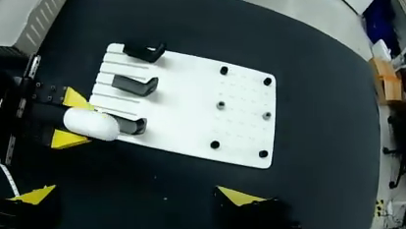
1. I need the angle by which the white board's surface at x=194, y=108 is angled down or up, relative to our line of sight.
17° up
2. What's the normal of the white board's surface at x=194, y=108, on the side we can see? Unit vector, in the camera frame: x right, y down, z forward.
x=0.18, y=-0.27, z=-0.95
